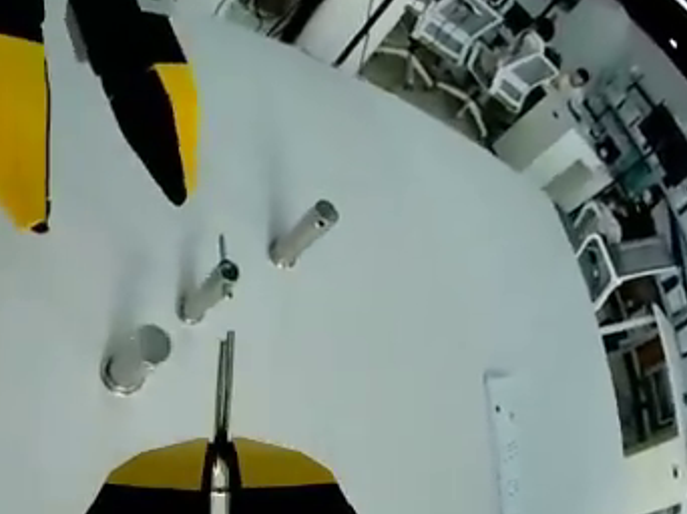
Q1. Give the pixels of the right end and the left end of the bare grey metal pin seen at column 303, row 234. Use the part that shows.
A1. column 333, row 206 and column 273, row 263

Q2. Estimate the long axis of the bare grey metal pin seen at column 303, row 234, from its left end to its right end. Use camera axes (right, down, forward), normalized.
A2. x=0.62, y=-0.48, z=-0.63

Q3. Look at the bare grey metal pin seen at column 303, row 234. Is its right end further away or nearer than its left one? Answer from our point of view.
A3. nearer

